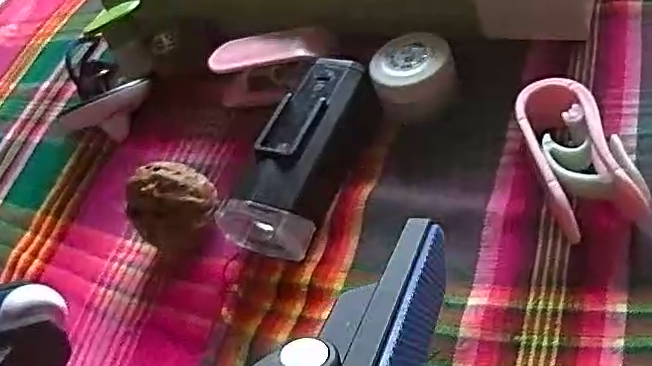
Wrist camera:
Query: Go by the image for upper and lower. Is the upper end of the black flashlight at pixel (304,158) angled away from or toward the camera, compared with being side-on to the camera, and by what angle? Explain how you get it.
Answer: Ends: upper (358,62); lower (254,255)
Axis, lower to upper (right, down, forward): (0.40, -0.79, 0.47)
Result: 30 deg away from the camera
